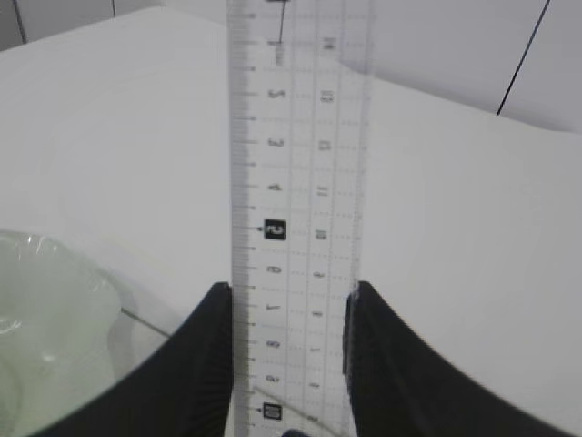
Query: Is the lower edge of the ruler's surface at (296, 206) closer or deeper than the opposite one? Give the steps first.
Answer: Normal (right, down, forward): x=-0.08, y=0.28, z=-0.96
Result: deeper
